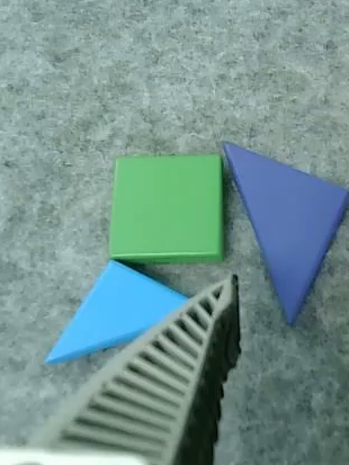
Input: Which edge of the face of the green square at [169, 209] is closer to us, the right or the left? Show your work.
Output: Normal (right, down, forward): x=-0.17, y=-0.35, z=-0.92
Result: right
